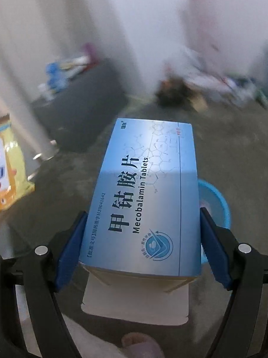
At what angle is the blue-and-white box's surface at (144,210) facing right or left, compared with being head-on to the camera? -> 0 deg
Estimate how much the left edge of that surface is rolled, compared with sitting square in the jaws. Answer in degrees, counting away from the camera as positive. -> 0
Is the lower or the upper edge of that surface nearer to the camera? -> lower
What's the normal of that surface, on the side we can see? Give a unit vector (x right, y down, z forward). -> [-0.04, -0.54, -0.84]
